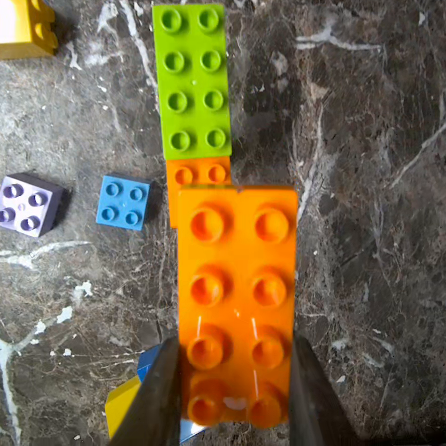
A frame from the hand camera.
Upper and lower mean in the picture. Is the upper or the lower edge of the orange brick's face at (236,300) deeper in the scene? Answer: Lower.
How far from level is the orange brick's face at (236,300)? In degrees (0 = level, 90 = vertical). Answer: 7°.
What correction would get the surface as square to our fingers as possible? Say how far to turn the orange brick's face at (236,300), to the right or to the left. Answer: Turn it left by 1°.
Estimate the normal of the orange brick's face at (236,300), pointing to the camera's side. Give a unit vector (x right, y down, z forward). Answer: [-0.02, 0.23, -0.97]
